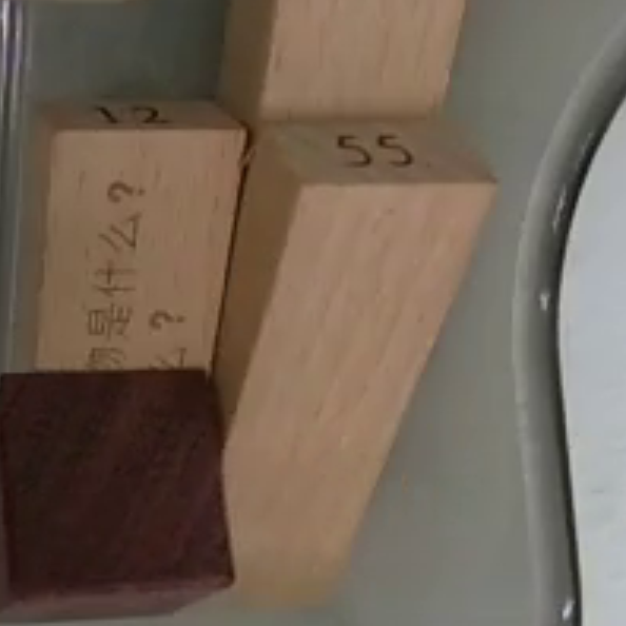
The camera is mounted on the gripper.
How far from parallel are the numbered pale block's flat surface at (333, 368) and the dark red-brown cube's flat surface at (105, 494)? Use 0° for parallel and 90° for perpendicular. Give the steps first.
Normal (right, down, forward): x=0.30, y=0.50, z=-0.81
Other normal: x=0.26, y=-0.44, z=-0.86
Result: 57 degrees
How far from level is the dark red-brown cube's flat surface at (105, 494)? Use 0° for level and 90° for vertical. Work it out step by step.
Normal (right, down, forward): x=0.26, y=-0.44, z=-0.86
Up: x=-0.16, y=0.36, z=-0.92
Result: 54 degrees
